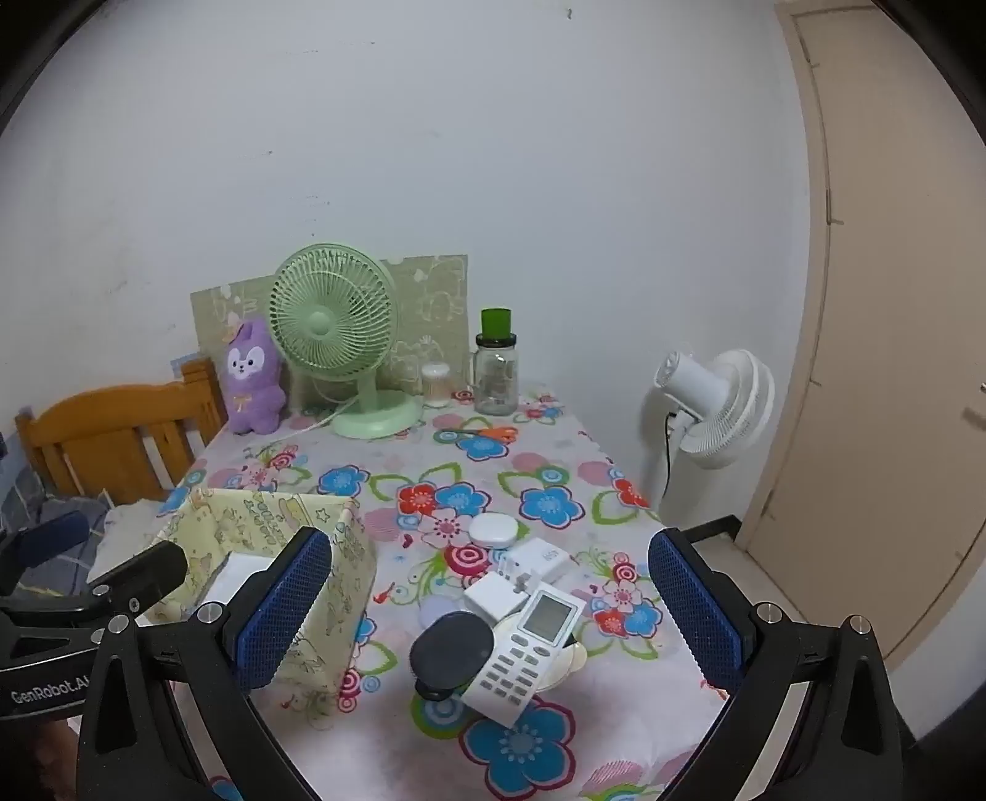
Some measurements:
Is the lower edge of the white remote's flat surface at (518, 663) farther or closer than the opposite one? Closer.
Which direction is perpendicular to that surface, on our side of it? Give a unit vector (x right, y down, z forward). (-0.04, -0.78, -0.62)
